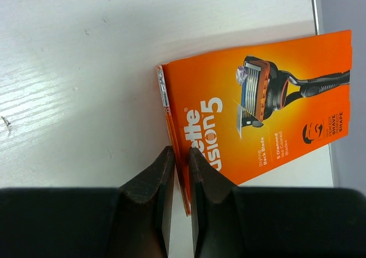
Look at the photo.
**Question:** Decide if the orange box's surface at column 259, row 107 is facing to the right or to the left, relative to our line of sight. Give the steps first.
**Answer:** Normal (right, down, forward): (0.36, 0.17, -0.92)
Result: to the right

